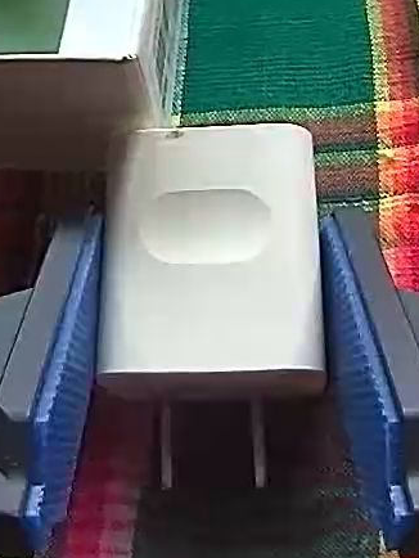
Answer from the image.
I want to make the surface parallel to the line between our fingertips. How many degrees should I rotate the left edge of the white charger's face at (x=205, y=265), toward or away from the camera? Turn it 4° toward the camera.
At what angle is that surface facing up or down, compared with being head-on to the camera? 20° up.
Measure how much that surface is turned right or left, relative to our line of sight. 4° left.
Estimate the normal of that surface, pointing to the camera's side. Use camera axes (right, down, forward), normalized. (-0.07, -0.33, -0.94)
